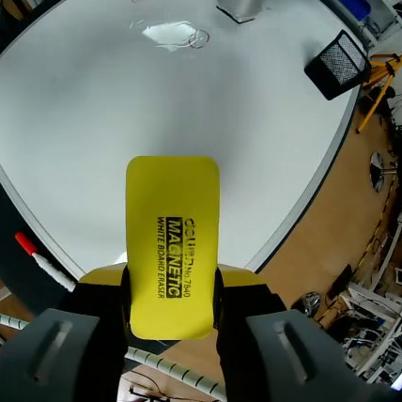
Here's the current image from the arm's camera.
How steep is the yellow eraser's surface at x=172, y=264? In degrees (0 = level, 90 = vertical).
7 deg

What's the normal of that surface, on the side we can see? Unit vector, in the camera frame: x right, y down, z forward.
(0.21, -0.07, -0.97)

